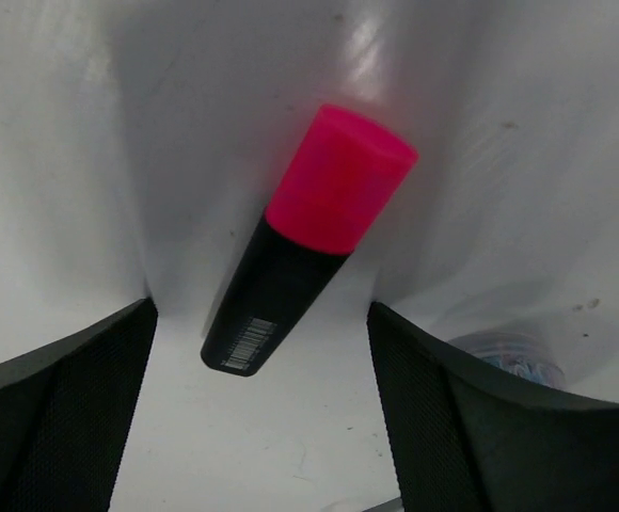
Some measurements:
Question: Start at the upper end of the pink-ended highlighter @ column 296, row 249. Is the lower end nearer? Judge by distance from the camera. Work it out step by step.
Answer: Ends: lower column 218, row 372; upper column 376, row 123
Axis, upper to lower (right, down, forward): x=-0.45, y=0.68, z=0.58
Result: no

